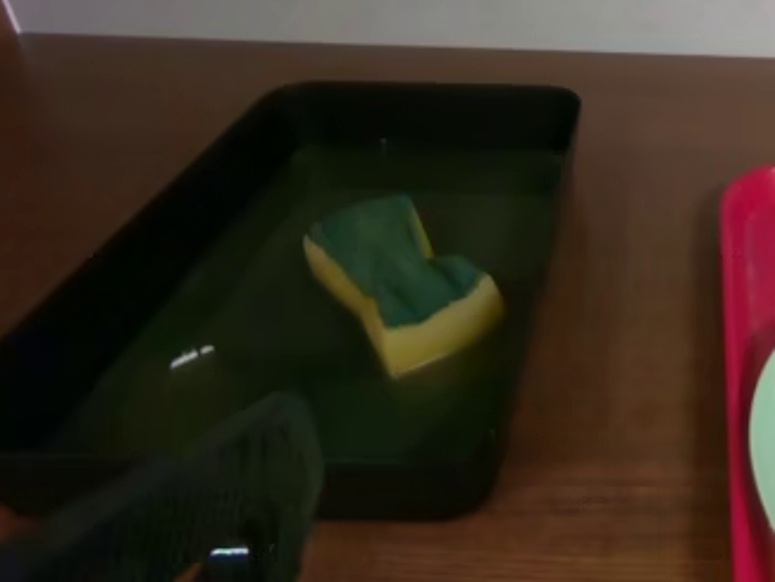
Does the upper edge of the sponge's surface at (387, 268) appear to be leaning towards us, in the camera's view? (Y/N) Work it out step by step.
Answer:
Normal (right, down, forward): (-0.17, -0.73, -0.66)
Result: N
